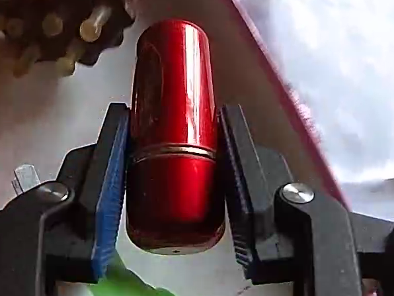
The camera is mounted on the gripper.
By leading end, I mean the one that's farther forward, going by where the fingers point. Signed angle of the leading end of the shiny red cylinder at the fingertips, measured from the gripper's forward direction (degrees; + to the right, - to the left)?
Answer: -1
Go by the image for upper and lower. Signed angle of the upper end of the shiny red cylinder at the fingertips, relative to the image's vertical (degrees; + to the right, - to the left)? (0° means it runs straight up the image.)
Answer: -1
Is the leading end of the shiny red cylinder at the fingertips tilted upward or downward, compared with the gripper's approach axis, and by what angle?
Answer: Up by 30°.
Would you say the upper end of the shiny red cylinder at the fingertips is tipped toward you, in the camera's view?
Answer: No.
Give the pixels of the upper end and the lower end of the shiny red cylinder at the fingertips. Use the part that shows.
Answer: (x=171, y=19) and (x=174, y=253)
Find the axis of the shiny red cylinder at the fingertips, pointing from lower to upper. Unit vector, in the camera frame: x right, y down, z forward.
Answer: (-0.05, -0.91, 0.41)
